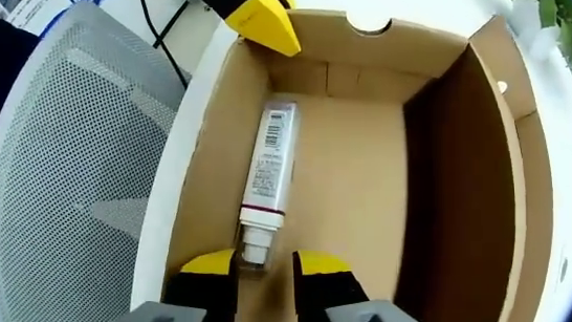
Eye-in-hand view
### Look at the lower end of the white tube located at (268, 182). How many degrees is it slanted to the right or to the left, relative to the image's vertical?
Left by 10 degrees

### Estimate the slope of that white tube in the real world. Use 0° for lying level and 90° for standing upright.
2 degrees

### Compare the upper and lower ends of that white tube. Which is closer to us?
Lower

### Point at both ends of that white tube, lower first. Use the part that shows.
(254, 263) and (282, 100)

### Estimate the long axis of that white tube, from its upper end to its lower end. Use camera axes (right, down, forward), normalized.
[-0.14, 0.95, -0.30]

